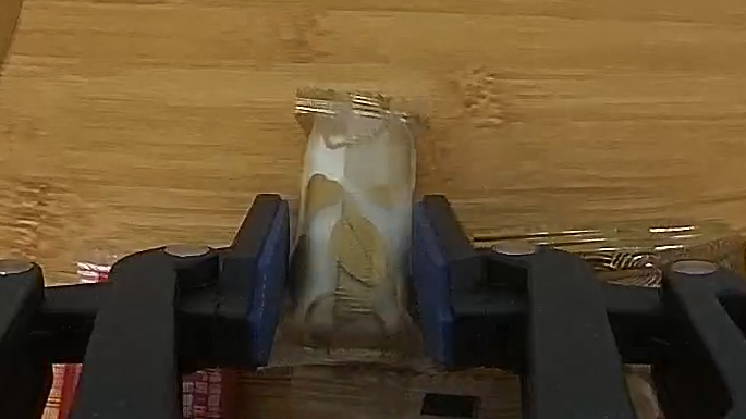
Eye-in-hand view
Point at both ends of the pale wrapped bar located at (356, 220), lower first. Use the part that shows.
(345, 347) and (367, 93)

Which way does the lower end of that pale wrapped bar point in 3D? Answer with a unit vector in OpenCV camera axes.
x=-0.06, y=0.85, z=-0.53

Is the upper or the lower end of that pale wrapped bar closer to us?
lower

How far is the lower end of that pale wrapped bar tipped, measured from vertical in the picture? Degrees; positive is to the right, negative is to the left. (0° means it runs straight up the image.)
-5

